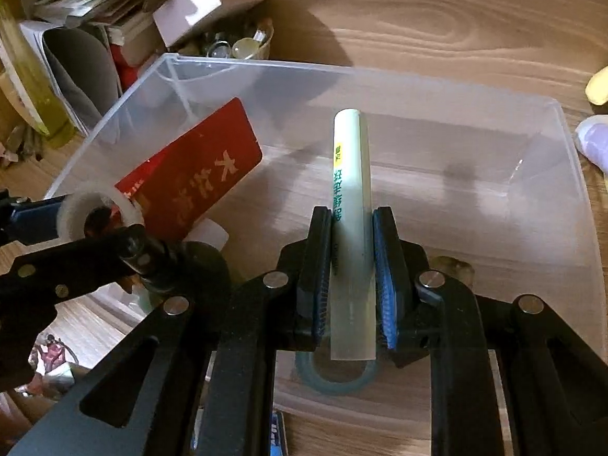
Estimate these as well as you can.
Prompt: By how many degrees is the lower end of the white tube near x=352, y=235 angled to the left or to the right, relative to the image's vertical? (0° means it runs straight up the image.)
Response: to the right by 1°

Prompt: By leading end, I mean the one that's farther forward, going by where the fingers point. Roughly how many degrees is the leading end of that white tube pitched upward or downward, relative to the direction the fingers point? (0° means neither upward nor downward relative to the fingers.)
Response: upward by 38°

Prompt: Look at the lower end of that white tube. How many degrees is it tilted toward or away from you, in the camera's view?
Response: toward me by 24°

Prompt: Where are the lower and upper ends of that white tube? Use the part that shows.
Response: x=353, y=360 and x=350, y=109

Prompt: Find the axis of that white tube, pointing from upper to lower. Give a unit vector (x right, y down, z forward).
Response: (-0.06, 0.93, -0.36)

